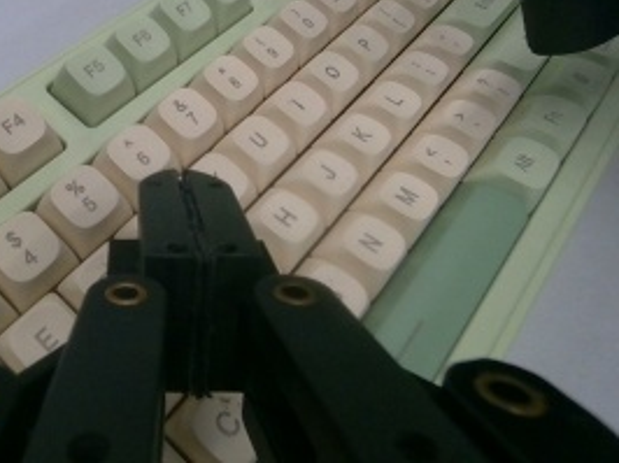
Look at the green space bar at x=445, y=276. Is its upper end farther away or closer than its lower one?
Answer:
farther away
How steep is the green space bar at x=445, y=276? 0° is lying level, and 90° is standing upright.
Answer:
2 degrees
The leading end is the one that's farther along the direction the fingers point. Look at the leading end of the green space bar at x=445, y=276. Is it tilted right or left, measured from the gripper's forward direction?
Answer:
right
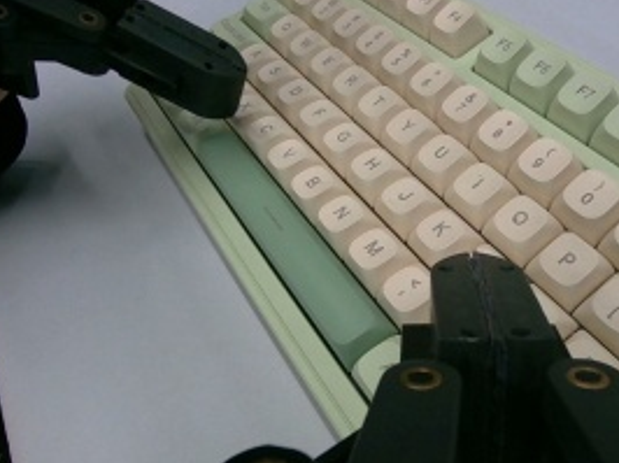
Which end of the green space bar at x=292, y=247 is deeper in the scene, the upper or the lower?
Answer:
upper
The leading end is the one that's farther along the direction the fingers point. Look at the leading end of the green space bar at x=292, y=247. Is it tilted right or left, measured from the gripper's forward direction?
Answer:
left
